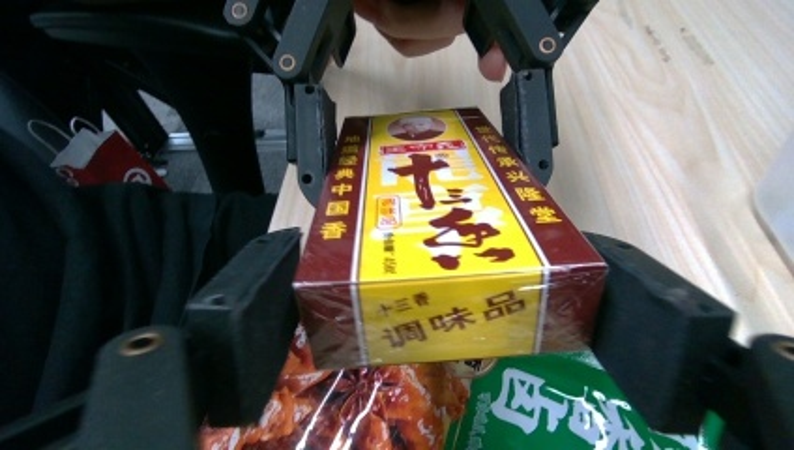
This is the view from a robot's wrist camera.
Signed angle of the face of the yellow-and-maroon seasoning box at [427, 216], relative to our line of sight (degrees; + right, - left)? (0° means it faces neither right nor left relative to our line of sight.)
0
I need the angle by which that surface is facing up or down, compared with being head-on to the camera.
up by 56°
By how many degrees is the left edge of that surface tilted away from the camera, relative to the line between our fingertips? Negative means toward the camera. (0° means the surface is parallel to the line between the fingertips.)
3
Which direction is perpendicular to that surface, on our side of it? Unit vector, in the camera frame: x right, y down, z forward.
[-0.04, -0.81, -0.58]
